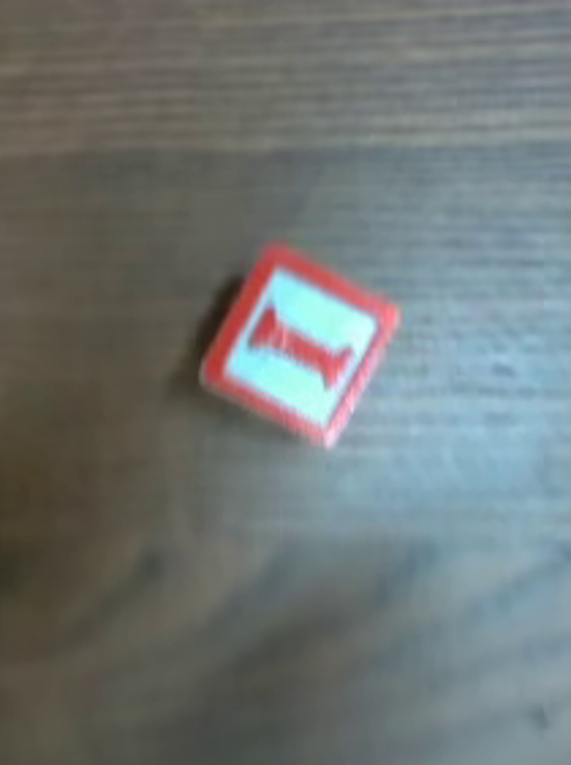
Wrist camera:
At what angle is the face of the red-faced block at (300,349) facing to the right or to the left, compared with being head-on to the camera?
Right by 2 degrees
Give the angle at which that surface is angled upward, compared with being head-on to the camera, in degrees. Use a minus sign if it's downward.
6
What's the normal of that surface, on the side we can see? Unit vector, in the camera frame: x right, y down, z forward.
[0.02, -0.06, -1.00]
